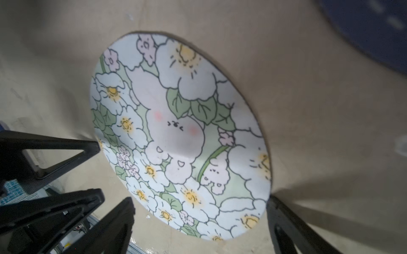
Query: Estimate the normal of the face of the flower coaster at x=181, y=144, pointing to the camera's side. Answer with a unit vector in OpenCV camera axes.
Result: [-0.41, 0.41, -0.81]
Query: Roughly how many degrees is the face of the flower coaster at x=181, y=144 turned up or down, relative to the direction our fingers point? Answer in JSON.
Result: {"direction": "down", "degrees": 1}
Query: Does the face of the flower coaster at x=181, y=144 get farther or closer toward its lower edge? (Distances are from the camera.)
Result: Farther.
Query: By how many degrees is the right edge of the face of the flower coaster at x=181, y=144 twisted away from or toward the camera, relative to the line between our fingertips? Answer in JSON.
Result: {"direction": "toward", "degrees": 25}
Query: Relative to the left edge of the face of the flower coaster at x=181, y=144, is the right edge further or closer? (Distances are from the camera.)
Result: Closer.
